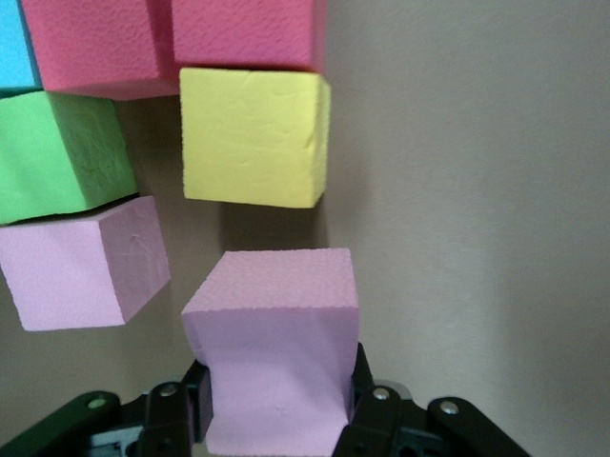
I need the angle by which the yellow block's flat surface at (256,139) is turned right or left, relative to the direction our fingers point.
left by 8 degrees

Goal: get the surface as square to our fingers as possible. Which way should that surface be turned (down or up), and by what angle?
turn it up by 11 degrees

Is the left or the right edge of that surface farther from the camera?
left

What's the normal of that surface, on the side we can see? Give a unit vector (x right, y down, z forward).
(-0.14, 0.26, -0.95)

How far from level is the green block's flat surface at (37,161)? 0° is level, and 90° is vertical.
10 degrees

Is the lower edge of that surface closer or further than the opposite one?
further

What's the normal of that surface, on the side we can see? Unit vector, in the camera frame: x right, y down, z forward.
(0.01, 0.26, -0.97)

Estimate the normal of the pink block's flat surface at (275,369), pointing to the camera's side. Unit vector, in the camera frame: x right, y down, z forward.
(-0.08, 0.28, -0.96)

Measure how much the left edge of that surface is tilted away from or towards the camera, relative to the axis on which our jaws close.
away by 4 degrees

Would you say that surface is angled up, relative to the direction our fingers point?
no

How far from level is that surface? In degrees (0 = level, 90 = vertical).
5 degrees

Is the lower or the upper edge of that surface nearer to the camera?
upper

